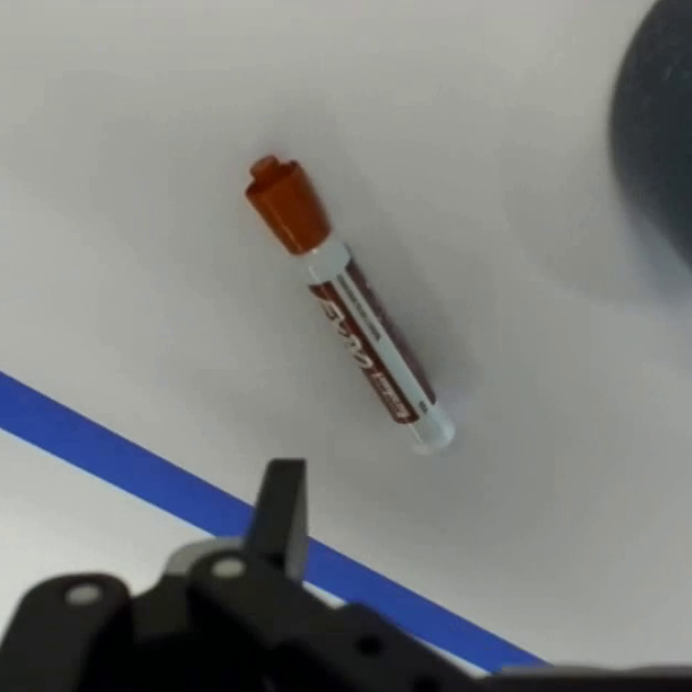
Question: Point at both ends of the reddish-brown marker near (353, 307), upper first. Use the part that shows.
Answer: (262, 158) and (440, 449)

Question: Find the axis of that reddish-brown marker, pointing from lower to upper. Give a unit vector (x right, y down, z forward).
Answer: [-0.47, -0.73, -0.49]

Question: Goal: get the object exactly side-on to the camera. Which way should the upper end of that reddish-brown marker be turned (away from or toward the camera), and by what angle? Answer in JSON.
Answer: {"turn": "away", "degrees": 28}

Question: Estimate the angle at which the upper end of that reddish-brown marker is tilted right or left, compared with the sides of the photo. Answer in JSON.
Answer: {"direction": "left", "degrees": 32}

